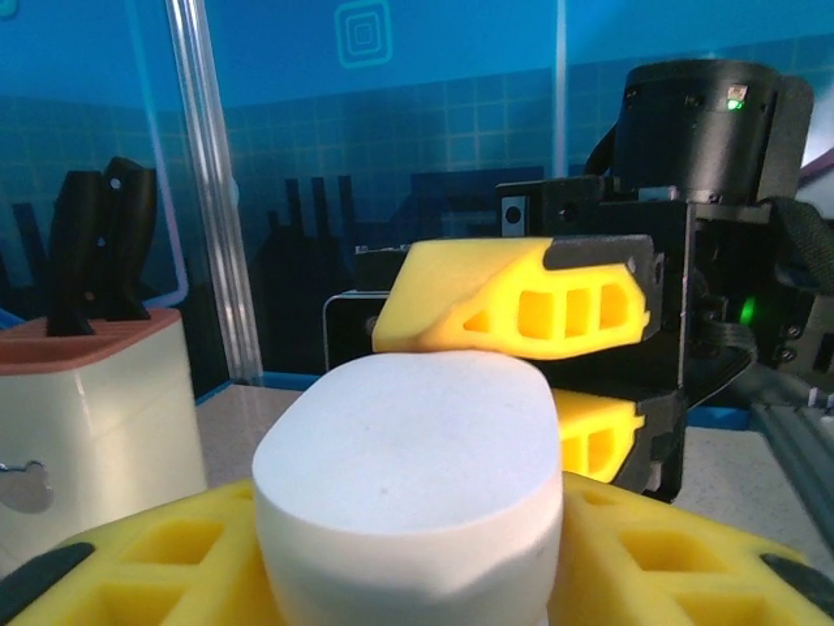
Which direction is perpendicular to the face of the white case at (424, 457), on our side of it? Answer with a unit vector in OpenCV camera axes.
(-0.01, -0.94, -0.34)
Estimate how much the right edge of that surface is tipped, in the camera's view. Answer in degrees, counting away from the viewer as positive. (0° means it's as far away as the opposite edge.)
0
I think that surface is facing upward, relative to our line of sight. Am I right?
Yes
